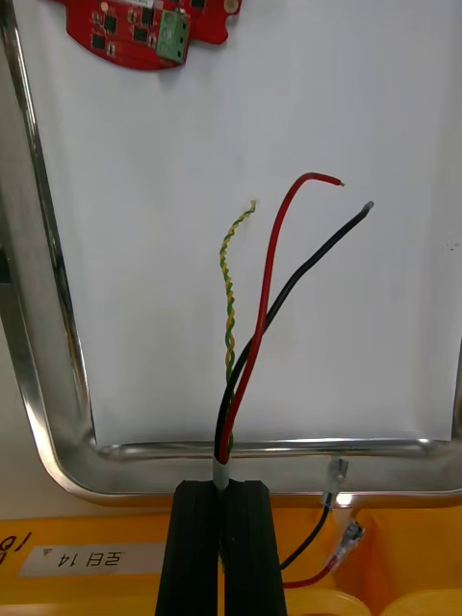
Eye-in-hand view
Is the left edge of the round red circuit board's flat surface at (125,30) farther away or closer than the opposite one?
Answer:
farther away
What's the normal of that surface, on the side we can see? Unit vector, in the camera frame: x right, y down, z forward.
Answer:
[-0.09, 0.45, -0.89]
